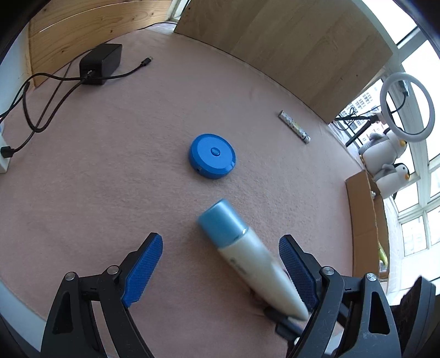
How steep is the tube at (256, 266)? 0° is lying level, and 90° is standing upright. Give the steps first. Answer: Ends: upper (207, 209); lower (307, 320)
Axis, lower to upper (right, down, forward): (-0.64, -0.76, 0.14)
Up: (0.42, -0.41, -0.81)
Result: 4 degrees
